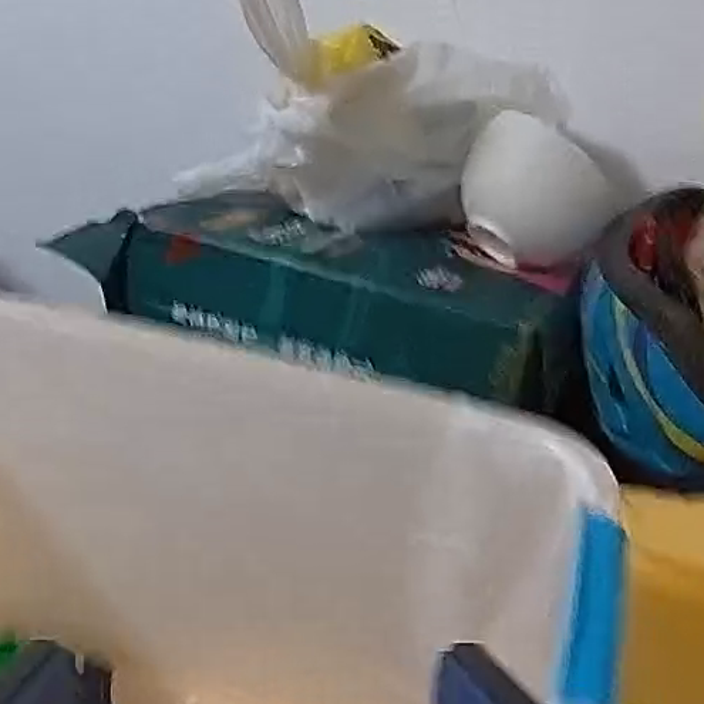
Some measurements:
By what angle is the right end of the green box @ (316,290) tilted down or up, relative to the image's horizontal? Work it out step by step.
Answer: Ends: right (580,353); left (50,232)
Result: down by 13 degrees
